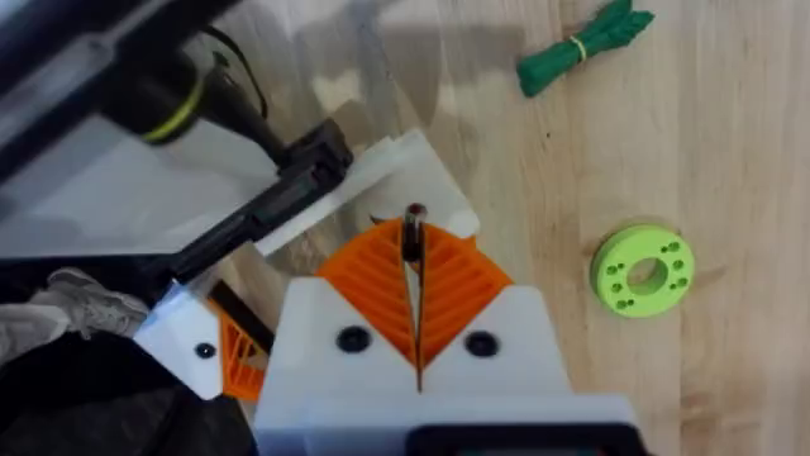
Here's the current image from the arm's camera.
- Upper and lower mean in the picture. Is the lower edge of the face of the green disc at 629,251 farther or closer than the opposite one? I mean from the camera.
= Farther.
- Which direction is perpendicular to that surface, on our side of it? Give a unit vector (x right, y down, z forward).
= (0.04, 0.34, -0.94)
